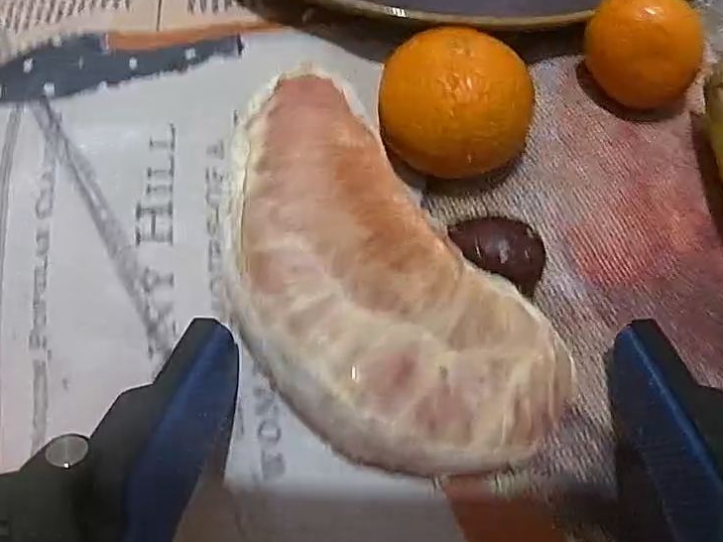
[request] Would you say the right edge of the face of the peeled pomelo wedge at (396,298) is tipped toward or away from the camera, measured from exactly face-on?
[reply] Away
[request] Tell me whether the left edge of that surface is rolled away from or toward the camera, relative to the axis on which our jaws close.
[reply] Toward
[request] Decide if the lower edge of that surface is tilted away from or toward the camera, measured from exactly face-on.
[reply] Toward
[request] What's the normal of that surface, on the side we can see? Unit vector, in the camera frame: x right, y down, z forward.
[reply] (0.20, -0.51, -0.83)
